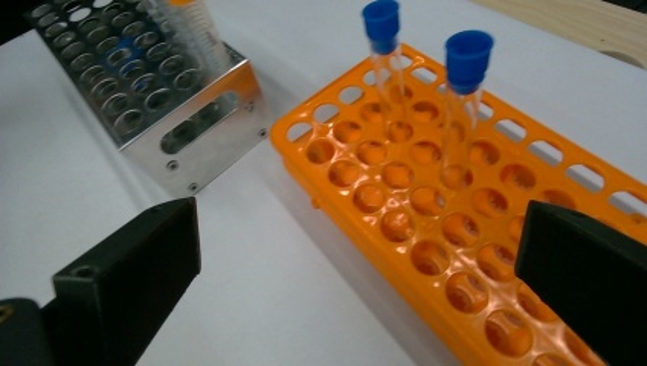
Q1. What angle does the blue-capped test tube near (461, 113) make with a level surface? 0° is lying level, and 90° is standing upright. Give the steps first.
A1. Ends: lower (451, 188); upper (471, 31)
Axis, upper to lower (right, down, forward): [0.27, 0.43, 0.86]
Up: [-0.17, -0.49, -0.85]
Result: 83 degrees

